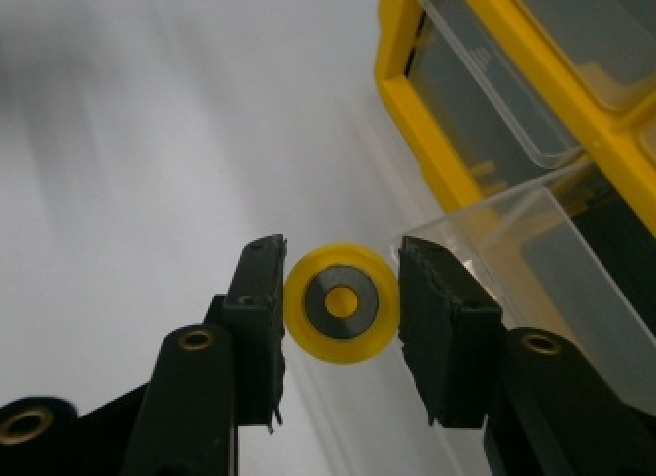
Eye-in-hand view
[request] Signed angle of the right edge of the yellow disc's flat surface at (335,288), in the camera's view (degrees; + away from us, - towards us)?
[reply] 1
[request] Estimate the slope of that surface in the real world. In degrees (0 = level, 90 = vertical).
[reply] 17°
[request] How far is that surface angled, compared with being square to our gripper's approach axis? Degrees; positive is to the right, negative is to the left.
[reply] -5
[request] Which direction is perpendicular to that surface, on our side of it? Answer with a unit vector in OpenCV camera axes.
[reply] [0.00, -0.09, -1.00]
